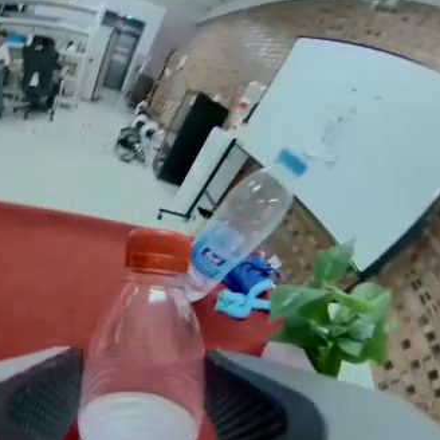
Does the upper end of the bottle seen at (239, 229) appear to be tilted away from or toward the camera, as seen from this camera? Toward
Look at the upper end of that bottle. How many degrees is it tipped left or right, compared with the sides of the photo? 39 deg right
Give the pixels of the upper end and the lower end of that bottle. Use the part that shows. (296, 155) and (183, 293)
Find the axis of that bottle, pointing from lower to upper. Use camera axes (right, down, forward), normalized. x=0.56, y=-0.76, z=-0.33
